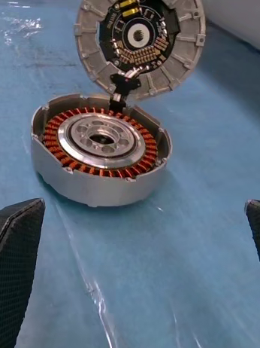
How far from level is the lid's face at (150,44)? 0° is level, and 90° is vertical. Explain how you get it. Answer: Normal (right, down, forward): x=-0.13, y=0.40, z=-0.91
Up: x=0.24, y=-0.71, z=-0.66
Result: 74°
